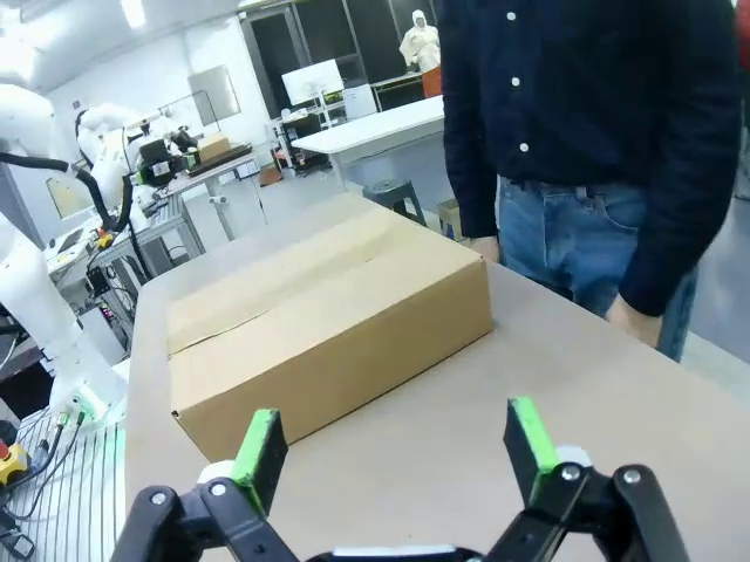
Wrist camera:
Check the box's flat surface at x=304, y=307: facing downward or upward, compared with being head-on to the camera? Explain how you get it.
Normal (right, down, forward): (-0.25, -0.83, -0.49)
Result: Upward.

